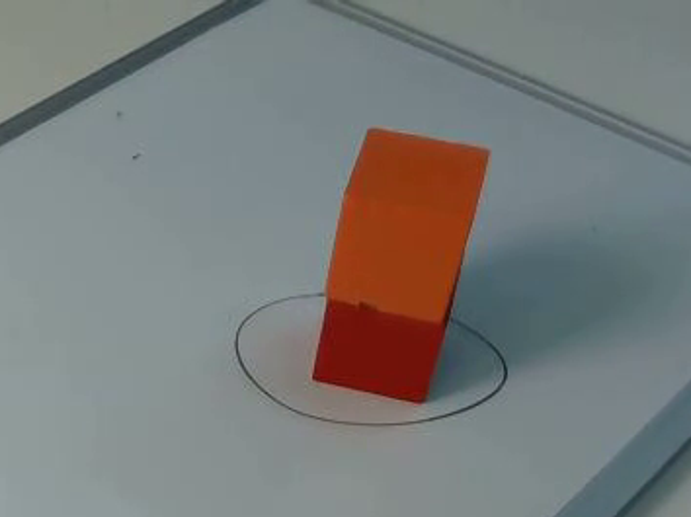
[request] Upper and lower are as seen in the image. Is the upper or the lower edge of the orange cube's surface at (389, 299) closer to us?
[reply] upper
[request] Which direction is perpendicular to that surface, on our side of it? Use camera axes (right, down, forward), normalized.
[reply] (-0.20, 0.58, -0.79)
